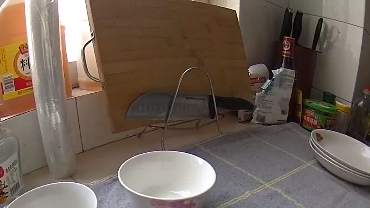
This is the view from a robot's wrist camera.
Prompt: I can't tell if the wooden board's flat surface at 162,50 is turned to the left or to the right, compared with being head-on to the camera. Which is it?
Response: Right.

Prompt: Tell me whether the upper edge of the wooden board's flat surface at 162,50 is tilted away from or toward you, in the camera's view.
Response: Away.

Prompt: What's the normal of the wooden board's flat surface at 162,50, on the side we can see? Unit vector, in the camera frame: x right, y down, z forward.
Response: x=0.64, y=-0.11, z=-0.76

